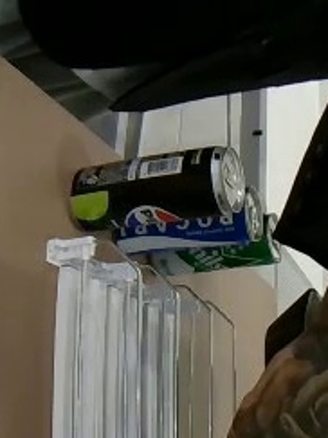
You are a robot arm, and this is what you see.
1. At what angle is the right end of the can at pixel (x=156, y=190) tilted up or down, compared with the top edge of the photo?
11° up
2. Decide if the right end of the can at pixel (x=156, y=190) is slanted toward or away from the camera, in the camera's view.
toward the camera
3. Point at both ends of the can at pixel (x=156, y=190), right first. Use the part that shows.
(x=243, y=174) and (x=70, y=209)
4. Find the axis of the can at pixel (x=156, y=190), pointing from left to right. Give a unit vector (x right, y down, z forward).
[0.91, -0.15, -0.38]
